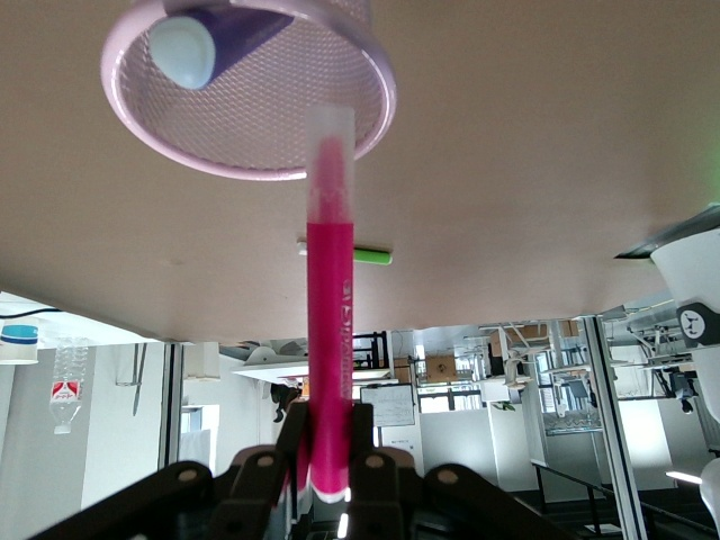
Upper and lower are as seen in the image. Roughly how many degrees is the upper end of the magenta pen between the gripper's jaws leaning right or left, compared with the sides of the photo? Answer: 0 deg.
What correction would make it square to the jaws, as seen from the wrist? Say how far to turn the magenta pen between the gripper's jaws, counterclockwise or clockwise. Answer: Turn it 1 deg counterclockwise.
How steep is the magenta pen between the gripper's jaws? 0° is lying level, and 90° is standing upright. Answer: 69 deg.
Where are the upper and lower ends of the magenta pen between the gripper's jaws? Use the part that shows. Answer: (329, 106) and (330, 502)
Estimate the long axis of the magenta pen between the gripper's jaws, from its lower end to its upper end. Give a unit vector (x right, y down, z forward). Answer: (0.00, -1.00, -0.06)
